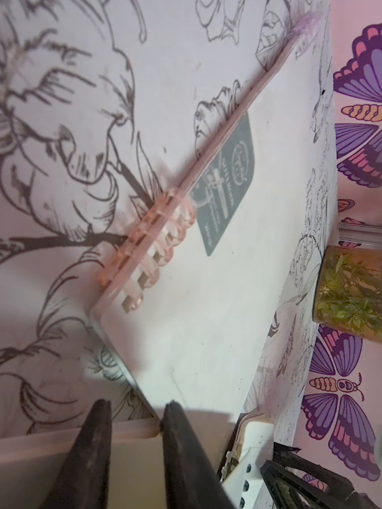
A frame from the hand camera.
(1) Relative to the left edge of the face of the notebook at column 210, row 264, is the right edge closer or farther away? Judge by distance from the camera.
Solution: Farther away
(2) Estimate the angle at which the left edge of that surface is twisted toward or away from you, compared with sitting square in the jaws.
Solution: 51° toward
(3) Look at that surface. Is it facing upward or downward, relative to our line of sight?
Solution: Down
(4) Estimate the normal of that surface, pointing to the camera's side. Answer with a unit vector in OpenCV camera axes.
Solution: [0.87, 0.17, -0.47]
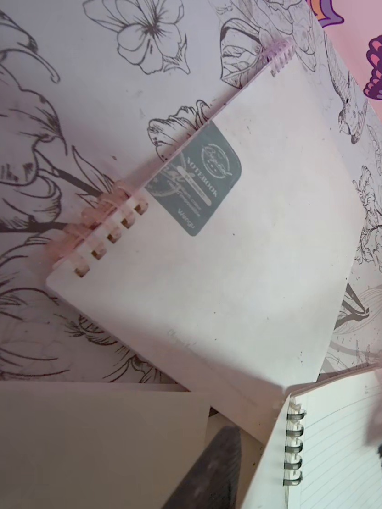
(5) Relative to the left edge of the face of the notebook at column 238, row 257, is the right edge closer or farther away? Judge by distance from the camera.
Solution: Farther away
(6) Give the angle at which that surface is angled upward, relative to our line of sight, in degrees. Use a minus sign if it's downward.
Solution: 11
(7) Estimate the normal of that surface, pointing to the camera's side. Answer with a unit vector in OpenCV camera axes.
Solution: [0.56, -0.14, -0.82]
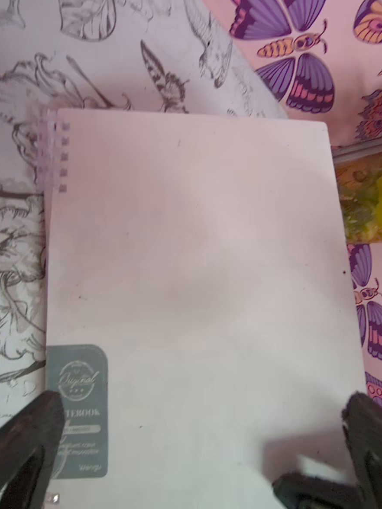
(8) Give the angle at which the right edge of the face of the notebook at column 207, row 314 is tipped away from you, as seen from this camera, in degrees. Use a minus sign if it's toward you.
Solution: 7
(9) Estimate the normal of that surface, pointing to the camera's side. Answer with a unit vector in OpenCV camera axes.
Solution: [0.07, -0.13, -0.99]
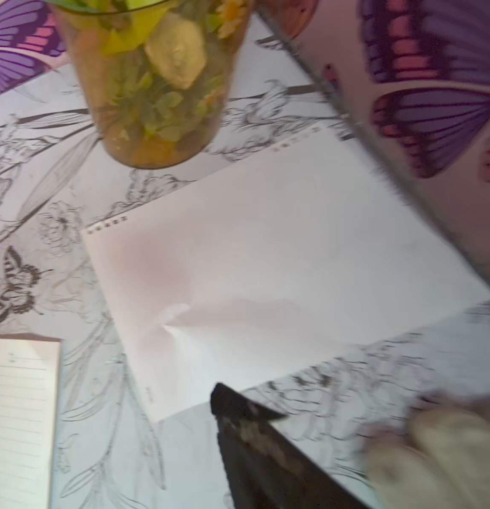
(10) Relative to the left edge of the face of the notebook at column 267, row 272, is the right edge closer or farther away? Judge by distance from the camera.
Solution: Farther away
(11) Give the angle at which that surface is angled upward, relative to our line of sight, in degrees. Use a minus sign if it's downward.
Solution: 18
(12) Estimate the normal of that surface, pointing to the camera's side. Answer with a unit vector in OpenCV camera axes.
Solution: [0.20, -0.35, -0.92]
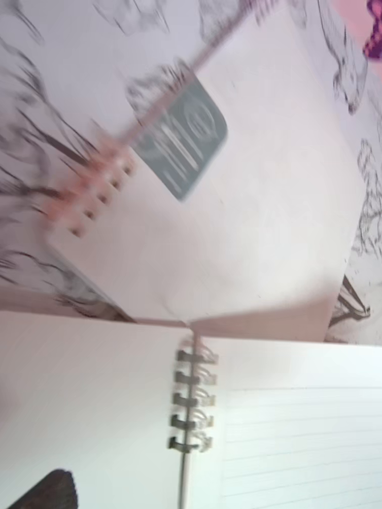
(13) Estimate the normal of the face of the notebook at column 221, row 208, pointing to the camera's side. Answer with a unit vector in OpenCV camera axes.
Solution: [0.60, -0.20, -0.77]
